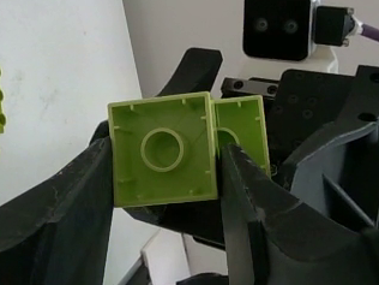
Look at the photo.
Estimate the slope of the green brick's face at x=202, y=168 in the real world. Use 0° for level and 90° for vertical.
80 deg.

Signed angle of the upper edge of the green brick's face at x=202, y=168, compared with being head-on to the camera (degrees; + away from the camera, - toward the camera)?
1

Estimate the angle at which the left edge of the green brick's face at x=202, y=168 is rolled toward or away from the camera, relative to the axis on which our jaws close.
Away from the camera by 3 deg.

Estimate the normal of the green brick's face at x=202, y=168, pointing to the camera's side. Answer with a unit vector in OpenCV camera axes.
x=-0.07, y=-0.07, z=-0.99

